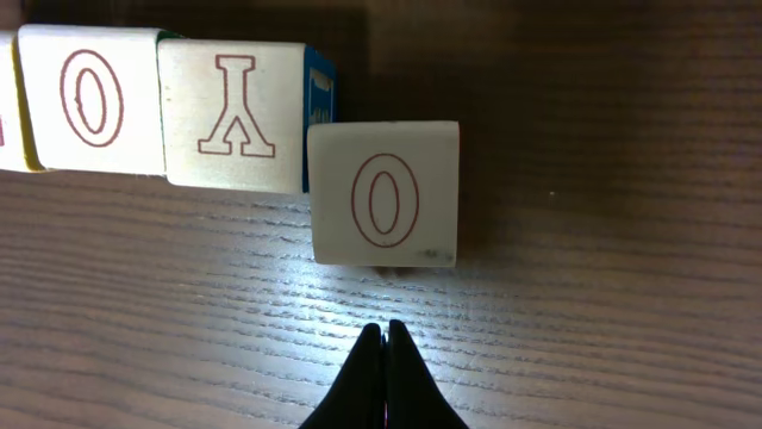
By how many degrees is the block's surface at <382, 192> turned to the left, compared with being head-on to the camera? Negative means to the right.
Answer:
4
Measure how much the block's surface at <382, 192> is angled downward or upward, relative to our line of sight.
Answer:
10 degrees down
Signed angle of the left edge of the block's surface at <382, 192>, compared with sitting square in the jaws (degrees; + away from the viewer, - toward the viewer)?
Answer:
4
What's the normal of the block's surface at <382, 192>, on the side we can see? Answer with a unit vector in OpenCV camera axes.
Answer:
x=-0.08, y=0.22, z=-0.97
